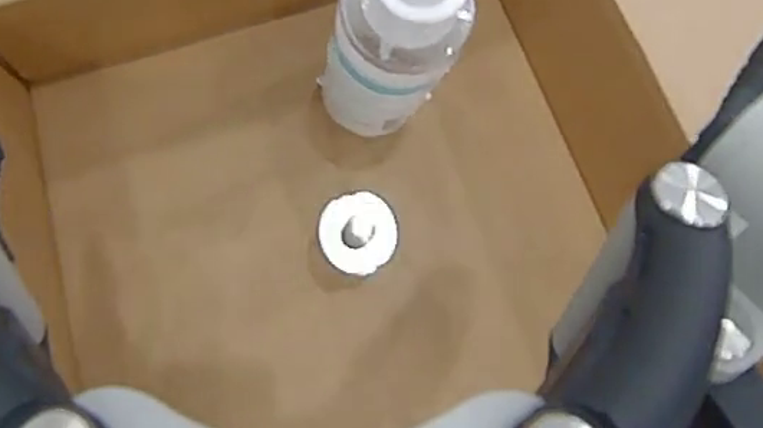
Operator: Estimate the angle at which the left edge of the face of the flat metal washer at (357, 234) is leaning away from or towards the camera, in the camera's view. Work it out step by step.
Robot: Normal (right, down, forward): (0.13, -0.17, -0.98)
Result: 6° towards the camera.
